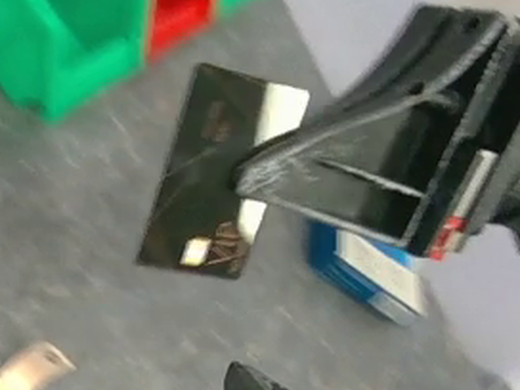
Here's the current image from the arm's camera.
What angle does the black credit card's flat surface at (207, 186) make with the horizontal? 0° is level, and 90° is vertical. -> 43°
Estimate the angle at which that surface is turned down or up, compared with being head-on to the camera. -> Down by 12°
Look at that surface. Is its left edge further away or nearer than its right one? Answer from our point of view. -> Nearer
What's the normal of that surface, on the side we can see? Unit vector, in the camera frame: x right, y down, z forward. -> x=0.47, y=0.21, z=-0.86
